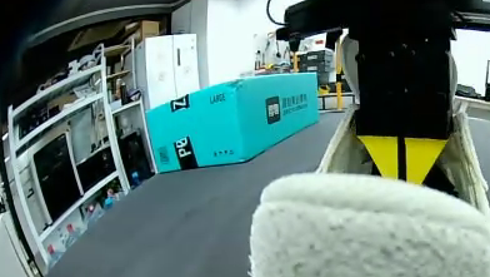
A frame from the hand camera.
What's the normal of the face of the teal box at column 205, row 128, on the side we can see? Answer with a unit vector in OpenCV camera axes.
x=-0.54, y=0.26, z=-0.80
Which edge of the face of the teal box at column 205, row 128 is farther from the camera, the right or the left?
The left edge.
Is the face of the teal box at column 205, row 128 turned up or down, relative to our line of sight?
Down.
